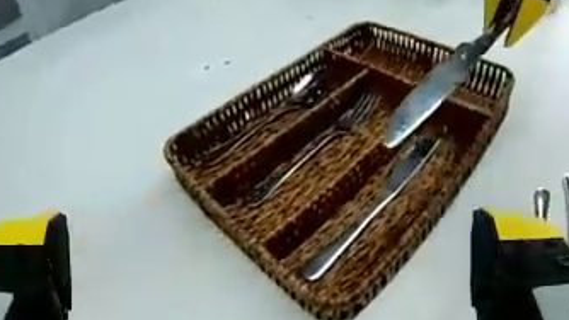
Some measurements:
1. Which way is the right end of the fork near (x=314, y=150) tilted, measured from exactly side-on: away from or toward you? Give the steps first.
Ends: right (x=377, y=95); left (x=249, y=201)
Axis, left to right (right, down, forward): (0.73, -0.57, 0.37)
Result: Away from me
